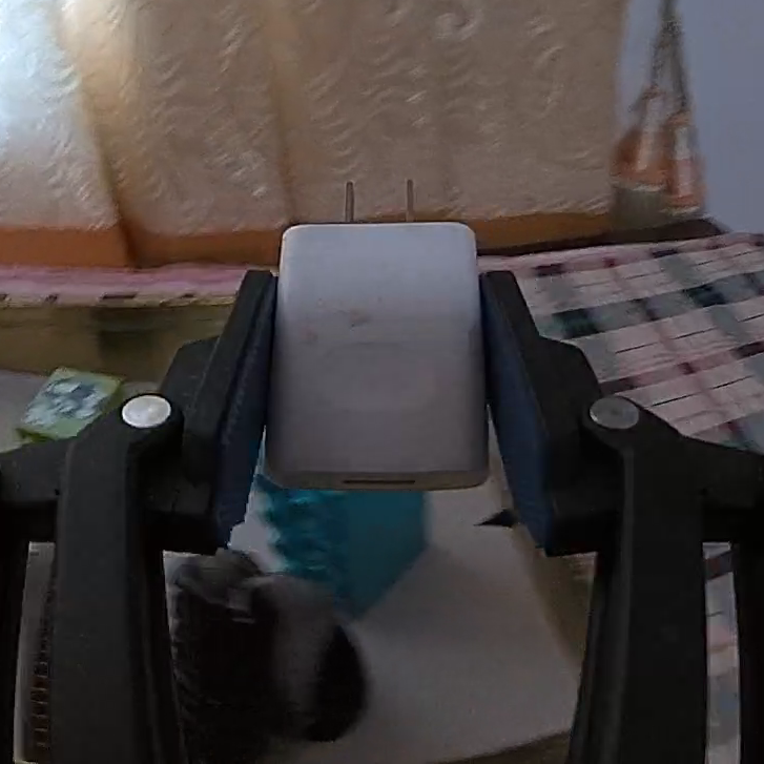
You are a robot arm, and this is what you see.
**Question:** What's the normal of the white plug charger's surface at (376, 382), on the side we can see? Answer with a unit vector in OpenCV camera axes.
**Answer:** x=-0.01, y=-0.12, z=-0.99

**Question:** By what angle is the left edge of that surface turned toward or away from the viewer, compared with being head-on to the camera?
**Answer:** away by 1°

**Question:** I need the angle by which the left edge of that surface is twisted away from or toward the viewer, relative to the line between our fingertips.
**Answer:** away by 1°

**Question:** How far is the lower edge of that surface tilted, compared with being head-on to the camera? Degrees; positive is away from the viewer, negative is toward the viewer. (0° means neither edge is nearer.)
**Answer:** -7

